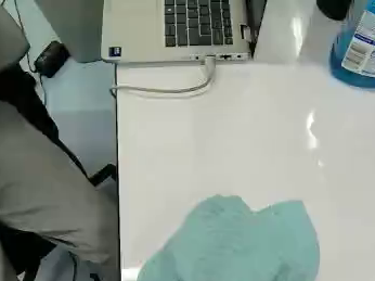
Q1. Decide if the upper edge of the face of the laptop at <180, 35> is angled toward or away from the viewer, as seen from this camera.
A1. Away.

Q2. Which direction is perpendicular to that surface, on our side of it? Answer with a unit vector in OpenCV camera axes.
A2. [-0.09, -0.57, -0.82]

